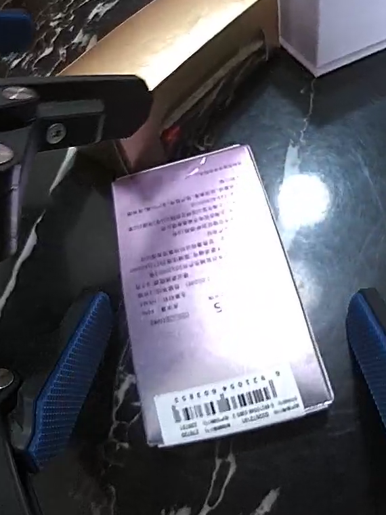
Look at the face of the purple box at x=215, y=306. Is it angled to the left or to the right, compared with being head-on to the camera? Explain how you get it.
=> Normal (right, down, forward): x=-0.19, y=-0.41, z=-0.89
Result: To the left.
